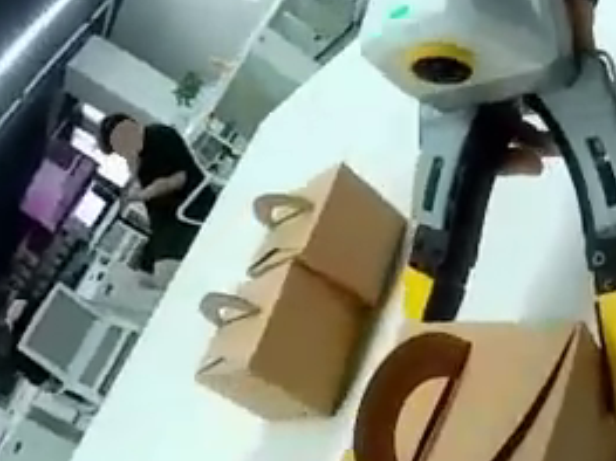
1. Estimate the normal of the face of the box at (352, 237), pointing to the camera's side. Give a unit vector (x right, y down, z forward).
[0.53, -0.24, -0.81]
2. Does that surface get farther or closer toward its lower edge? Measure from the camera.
Closer.
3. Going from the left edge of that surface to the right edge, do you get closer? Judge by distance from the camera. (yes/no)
No.
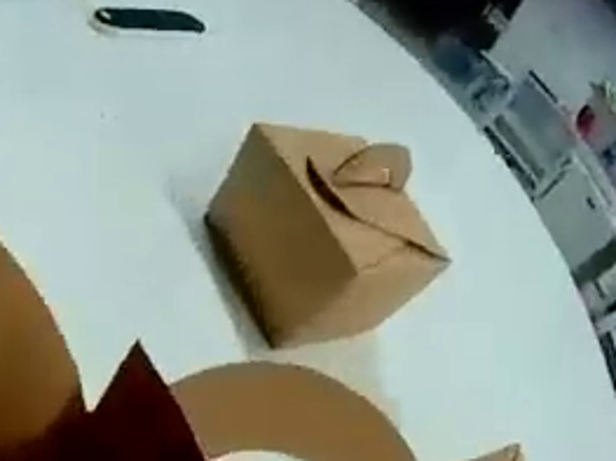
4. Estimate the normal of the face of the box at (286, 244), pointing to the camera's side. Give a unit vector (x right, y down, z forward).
[-0.69, 0.07, -0.72]
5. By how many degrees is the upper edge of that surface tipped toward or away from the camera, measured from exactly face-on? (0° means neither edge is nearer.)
8 degrees toward.
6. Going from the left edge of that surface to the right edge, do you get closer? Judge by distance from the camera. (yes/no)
Yes.
